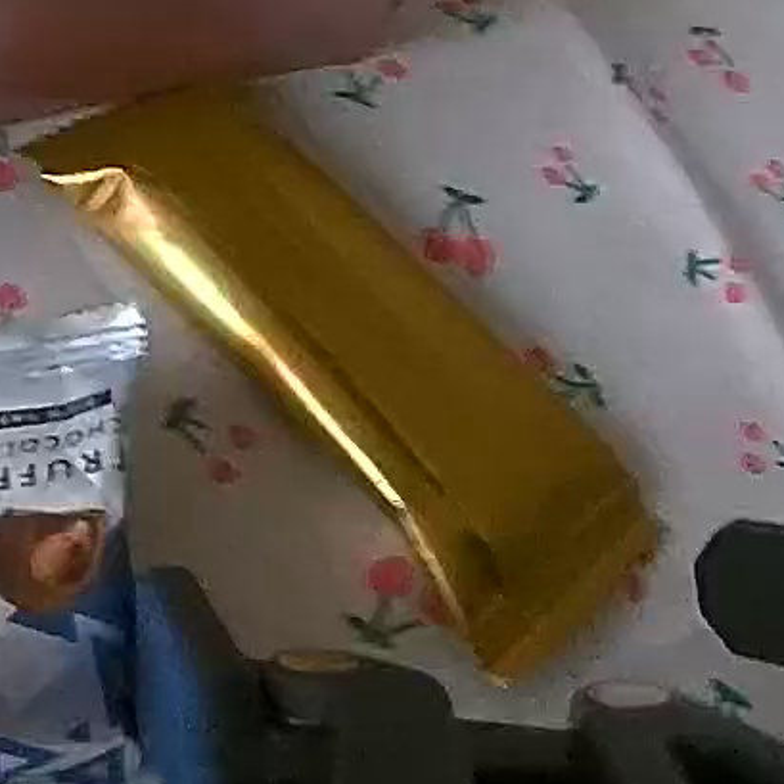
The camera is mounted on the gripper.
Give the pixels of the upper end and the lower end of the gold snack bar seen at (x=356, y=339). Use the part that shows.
(x=97, y=80) and (x=606, y=603)
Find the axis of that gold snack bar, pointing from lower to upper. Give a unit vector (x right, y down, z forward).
x=-0.69, y=-0.71, z=0.17
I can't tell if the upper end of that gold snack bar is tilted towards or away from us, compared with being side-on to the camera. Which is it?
away from us
